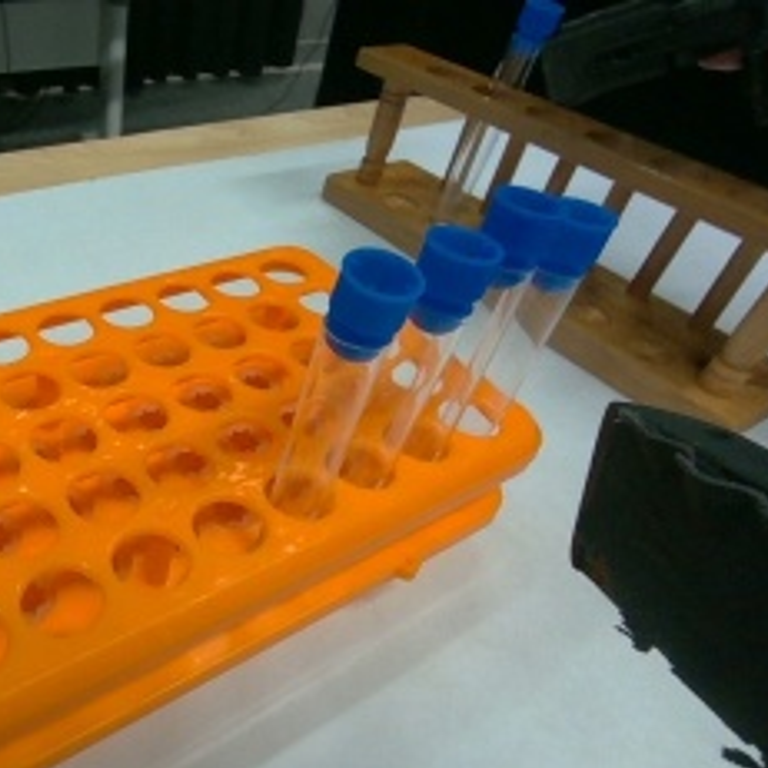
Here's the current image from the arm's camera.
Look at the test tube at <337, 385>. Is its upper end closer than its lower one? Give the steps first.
Ends: upper <382, 249>; lower <293, 516>
Axis, lower to upper (right, down, forward): x=0.27, y=-0.74, z=-0.61
Result: Yes.
